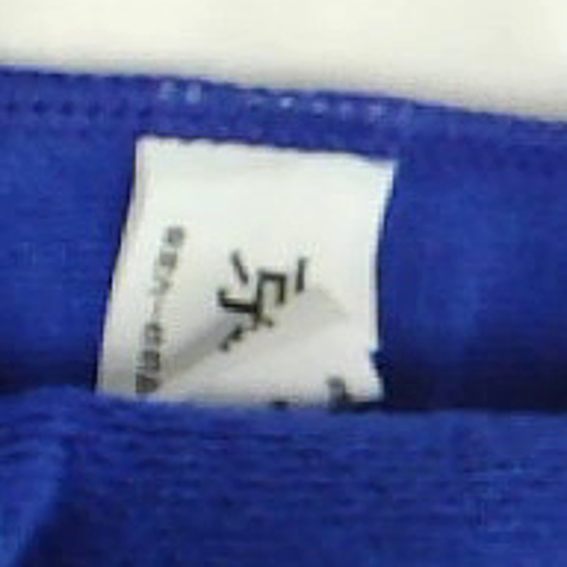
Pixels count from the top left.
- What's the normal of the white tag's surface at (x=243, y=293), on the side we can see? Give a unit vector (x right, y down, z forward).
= x=0.48, y=0.02, z=-0.88
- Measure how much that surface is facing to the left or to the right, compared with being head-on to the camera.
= to the right by 27 deg
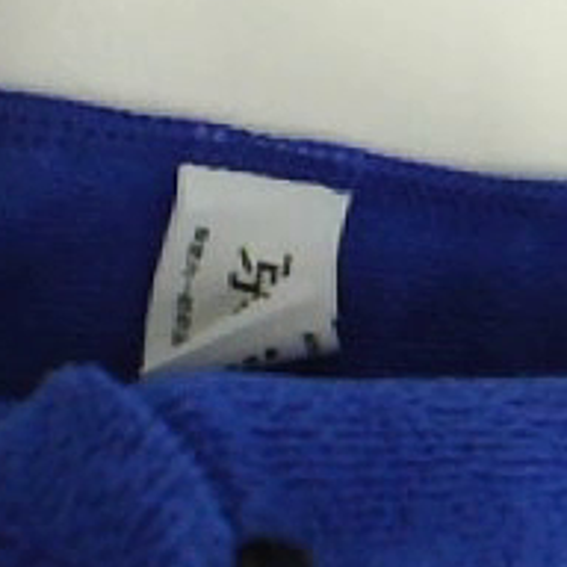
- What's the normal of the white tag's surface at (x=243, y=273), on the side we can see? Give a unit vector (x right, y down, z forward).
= x=0.45, y=0.04, z=-0.89
